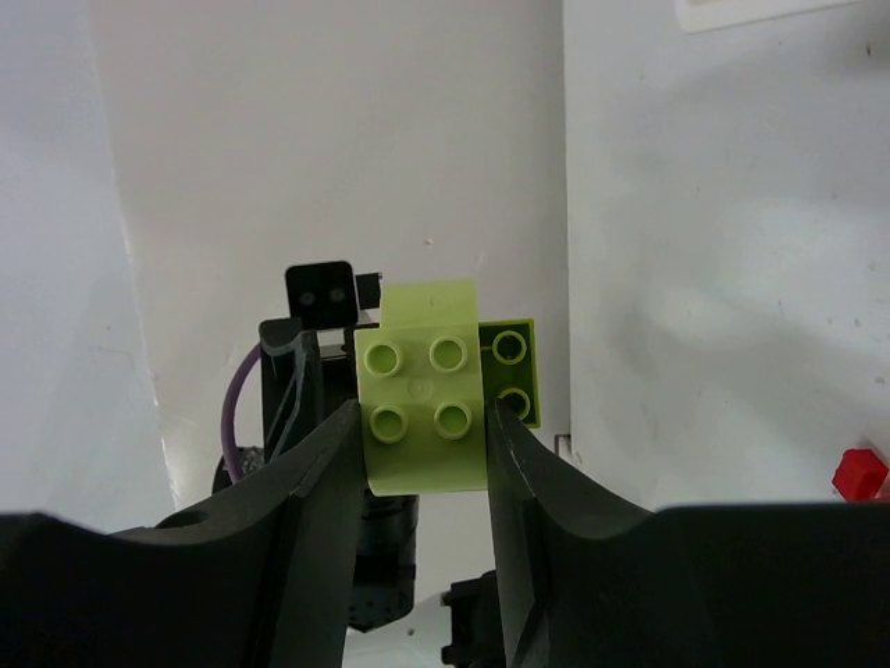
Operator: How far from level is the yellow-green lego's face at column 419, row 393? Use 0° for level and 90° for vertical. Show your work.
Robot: Normal (right, down, forward): x=-0.06, y=-0.02, z=-1.00
Up: x=-1.00, y=0.07, z=0.04
Result: 89 degrees.
